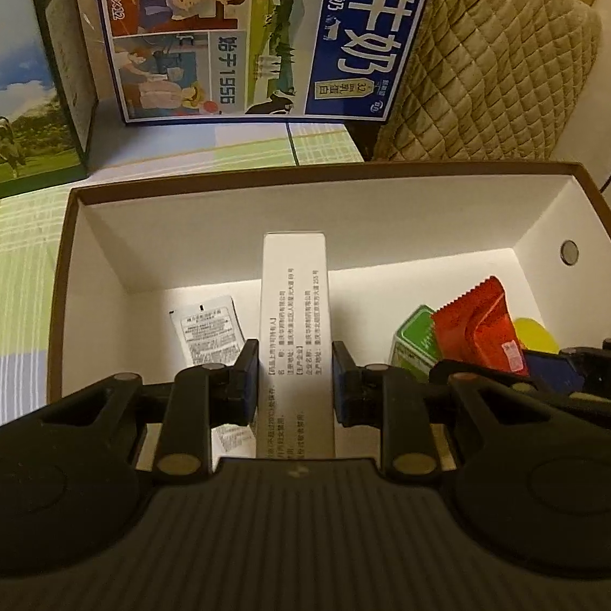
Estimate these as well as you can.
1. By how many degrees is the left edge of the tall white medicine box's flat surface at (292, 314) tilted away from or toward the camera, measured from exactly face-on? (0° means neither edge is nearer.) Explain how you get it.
Normal (right, down, forward): (0.05, -0.39, -0.92)
Result: 1 deg toward
